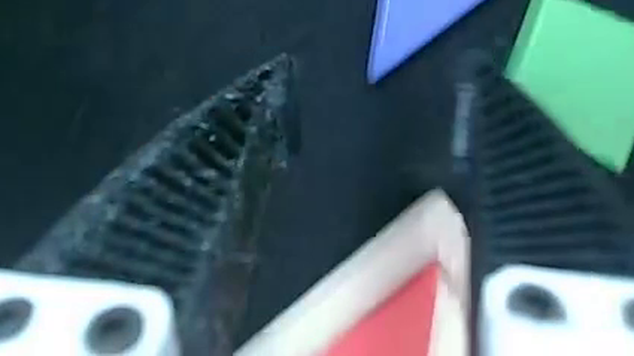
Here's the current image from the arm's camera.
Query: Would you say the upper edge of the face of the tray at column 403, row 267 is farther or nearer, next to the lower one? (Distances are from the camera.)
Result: nearer
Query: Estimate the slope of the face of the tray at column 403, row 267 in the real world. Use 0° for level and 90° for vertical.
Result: 3 degrees
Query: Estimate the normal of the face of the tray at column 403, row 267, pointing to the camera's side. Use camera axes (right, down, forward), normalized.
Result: [0.05, 0.25, -0.97]
